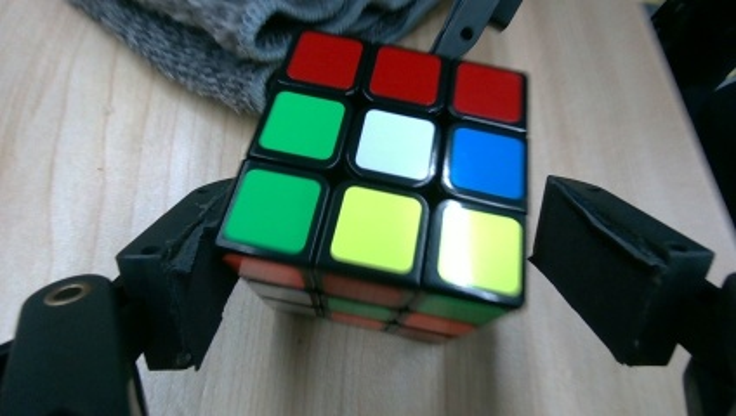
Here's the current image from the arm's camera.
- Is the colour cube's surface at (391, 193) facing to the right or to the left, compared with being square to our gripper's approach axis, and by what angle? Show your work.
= Normal (right, down, forward): x=0.05, y=-0.40, z=-0.91
Fingers: x=0.00, y=-0.30, z=0.95
Result: right by 4°
